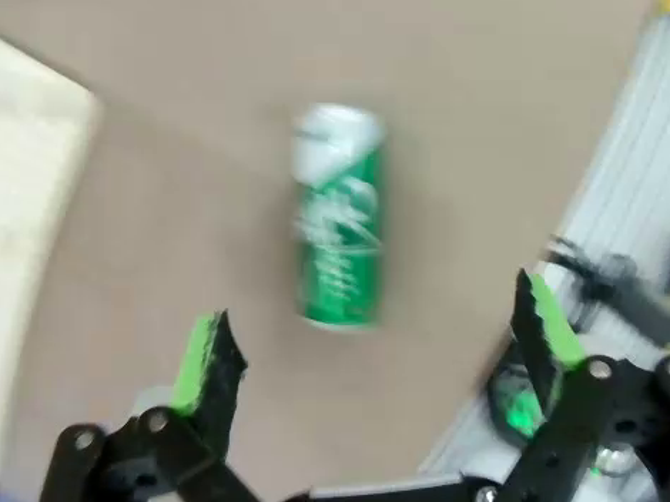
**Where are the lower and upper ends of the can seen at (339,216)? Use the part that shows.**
(340,328) and (338,104)

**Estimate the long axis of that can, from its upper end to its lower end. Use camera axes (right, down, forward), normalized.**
[0.01, 0.98, 0.18]

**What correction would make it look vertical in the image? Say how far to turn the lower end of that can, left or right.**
Turn it 1 deg left

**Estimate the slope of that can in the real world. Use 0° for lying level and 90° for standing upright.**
2 deg

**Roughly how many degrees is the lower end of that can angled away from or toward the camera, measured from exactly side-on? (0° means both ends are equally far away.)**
7 deg away from the camera

